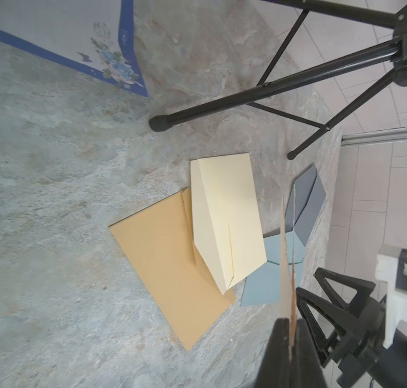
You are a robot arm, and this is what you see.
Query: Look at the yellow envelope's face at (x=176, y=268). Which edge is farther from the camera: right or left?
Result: The right edge.
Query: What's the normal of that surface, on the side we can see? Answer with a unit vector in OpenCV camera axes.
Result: (0.54, 0.03, -0.84)
